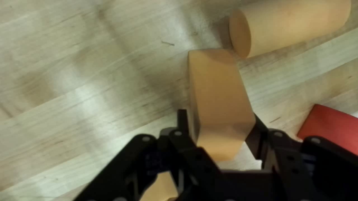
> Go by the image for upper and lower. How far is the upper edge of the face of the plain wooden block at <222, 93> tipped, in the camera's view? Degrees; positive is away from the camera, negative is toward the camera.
39
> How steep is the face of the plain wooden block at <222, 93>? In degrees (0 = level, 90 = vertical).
46°
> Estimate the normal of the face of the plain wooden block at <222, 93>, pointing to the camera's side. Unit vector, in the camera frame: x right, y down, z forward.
[0.05, -0.59, -0.81]
